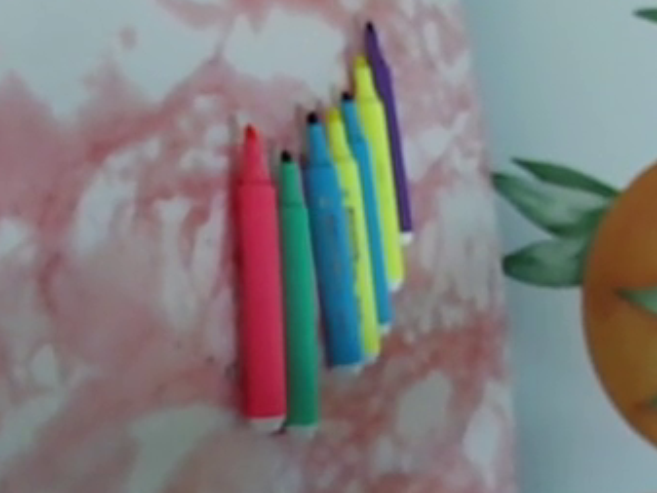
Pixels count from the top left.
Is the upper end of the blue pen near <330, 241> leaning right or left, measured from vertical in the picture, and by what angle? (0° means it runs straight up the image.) 8° left
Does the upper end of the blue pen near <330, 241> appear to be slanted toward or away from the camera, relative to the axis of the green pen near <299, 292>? toward
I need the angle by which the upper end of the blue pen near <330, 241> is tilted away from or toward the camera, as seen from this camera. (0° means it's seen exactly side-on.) 6° toward
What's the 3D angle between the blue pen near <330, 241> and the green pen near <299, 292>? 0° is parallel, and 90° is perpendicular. 10°
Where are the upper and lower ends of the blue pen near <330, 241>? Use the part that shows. <312, 116> and <345, 368>
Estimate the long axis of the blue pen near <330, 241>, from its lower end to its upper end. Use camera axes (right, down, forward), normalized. x=-0.12, y=-0.99, z=-0.11
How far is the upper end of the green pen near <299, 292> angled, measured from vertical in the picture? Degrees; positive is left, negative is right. 4
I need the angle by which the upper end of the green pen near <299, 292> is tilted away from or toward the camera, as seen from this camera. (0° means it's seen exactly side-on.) 0°
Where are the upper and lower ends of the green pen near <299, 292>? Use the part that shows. <289, 154> and <306, 431>
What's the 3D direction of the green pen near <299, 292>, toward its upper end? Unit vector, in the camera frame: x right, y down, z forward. x=-0.06, y=-1.00, z=0.05
